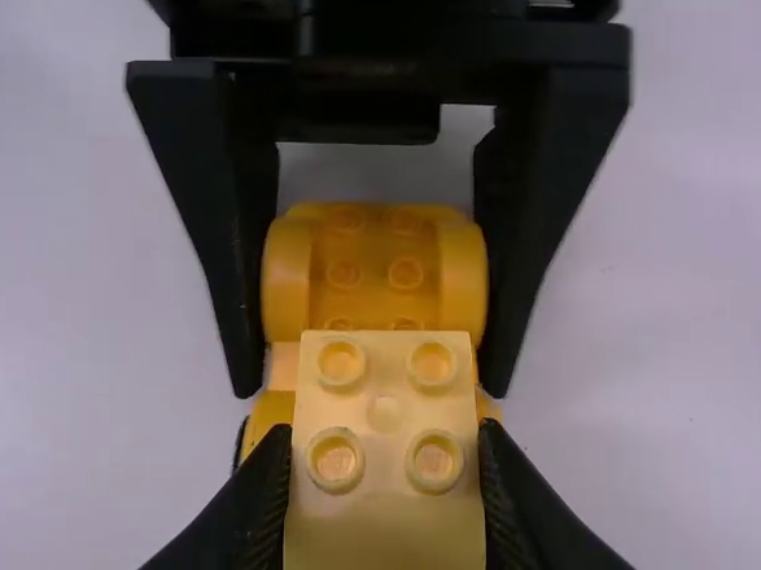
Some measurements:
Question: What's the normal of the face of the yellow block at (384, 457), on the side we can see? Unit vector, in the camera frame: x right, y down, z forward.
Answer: [-0.01, -0.44, -0.90]

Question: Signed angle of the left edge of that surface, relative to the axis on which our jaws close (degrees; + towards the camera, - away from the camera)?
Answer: 0

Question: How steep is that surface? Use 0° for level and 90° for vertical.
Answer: 1 degree

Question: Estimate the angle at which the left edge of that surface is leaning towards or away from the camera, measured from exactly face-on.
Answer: 0 degrees

